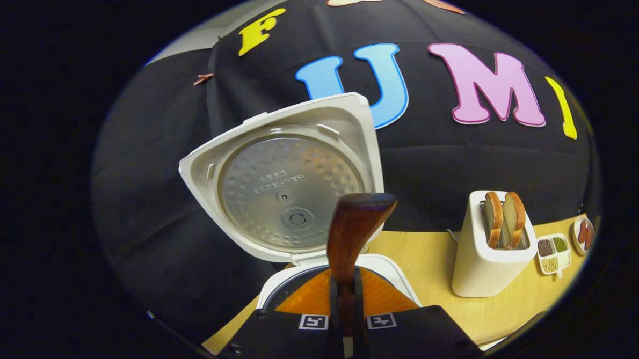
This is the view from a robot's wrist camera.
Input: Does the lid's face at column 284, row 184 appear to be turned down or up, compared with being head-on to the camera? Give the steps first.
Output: Normal (right, down, forward): (0.01, 0.43, -0.90)
Result: Down.
